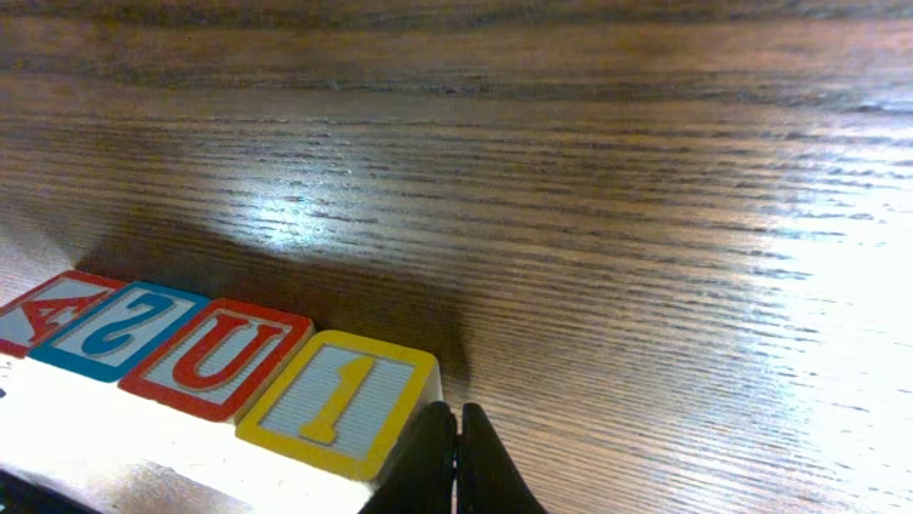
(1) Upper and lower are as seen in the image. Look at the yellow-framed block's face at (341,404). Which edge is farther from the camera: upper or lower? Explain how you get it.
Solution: Normal (right, down, forward): x=-0.06, y=-0.80, z=-0.59
Result: Upper.
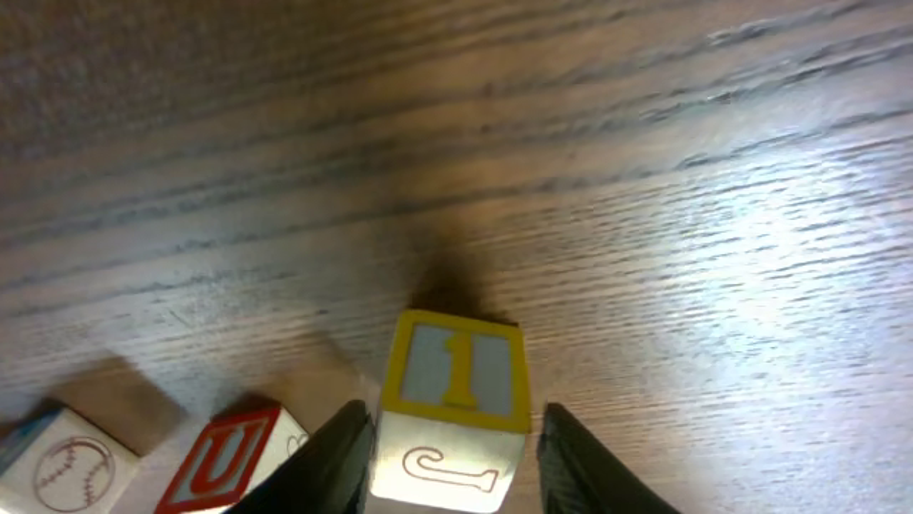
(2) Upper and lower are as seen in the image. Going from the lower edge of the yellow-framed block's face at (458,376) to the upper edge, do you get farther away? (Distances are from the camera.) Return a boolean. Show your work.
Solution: Normal (right, down, forward): x=0.13, y=-0.77, z=-0.63
Result: True
